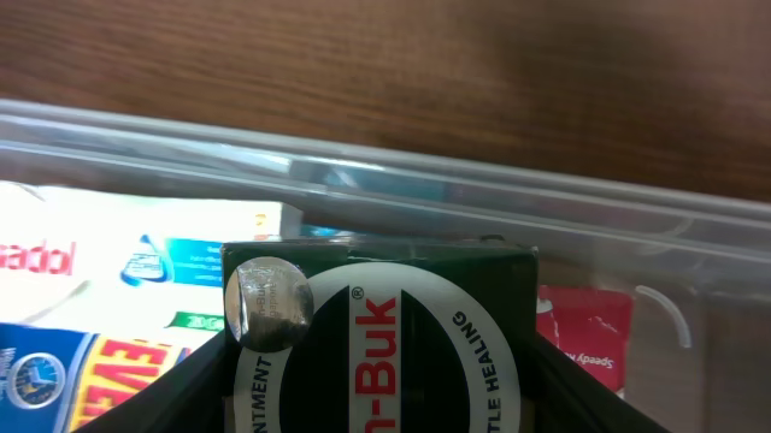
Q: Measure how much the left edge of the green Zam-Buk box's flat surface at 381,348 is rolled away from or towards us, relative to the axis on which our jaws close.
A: 1° towards us
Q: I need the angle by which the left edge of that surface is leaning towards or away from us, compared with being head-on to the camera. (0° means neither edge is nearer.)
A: 1° towards us
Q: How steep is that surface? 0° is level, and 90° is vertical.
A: 9°
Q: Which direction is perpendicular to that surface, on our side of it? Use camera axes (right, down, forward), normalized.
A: [0.03, -0.01, -1.00]
